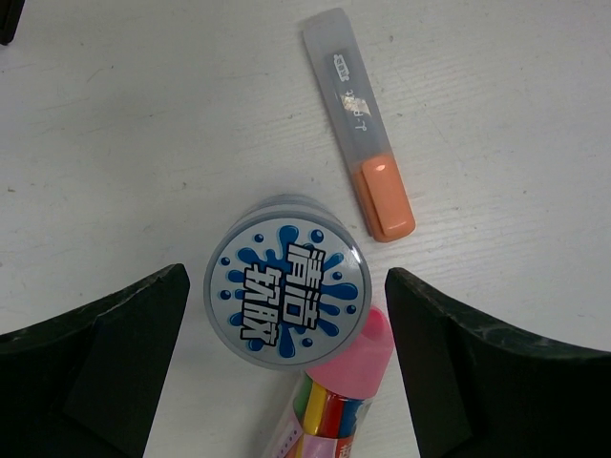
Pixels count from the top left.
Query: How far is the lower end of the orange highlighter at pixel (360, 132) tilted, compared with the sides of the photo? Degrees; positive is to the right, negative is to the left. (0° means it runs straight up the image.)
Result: 18
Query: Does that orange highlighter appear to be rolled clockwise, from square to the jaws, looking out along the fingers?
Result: No
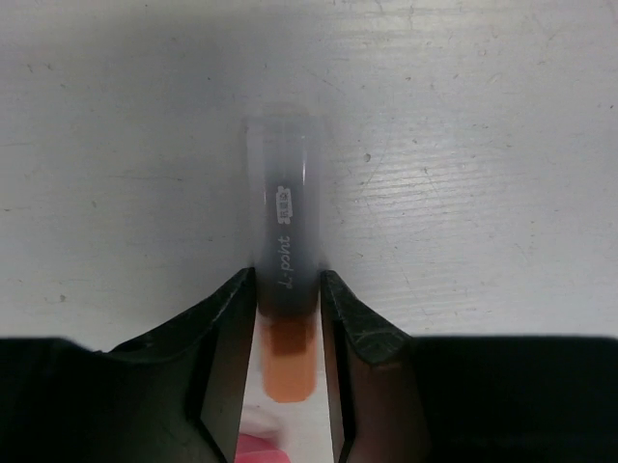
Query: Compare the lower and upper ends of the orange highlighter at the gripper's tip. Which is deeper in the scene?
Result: Lower
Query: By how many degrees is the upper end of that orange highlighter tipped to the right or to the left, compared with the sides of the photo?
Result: 2° left
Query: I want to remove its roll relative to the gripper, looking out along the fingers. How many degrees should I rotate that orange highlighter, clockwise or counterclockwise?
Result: 0°
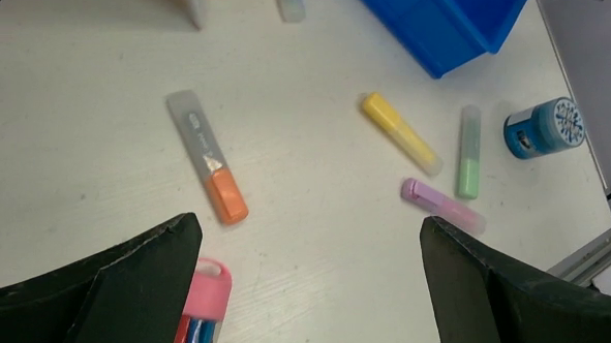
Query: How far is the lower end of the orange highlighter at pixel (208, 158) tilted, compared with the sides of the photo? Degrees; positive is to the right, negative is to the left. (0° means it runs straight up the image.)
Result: 25
